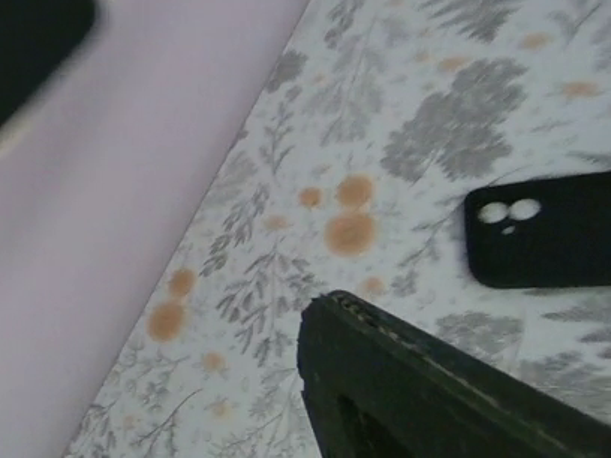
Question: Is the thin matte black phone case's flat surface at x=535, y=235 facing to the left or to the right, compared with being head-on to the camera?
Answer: left

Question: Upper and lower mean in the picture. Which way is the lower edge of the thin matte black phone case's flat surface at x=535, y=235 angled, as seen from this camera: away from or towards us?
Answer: towards

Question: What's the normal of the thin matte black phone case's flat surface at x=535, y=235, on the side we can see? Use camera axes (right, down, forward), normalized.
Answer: (-0.45, -0.50, -0.74)

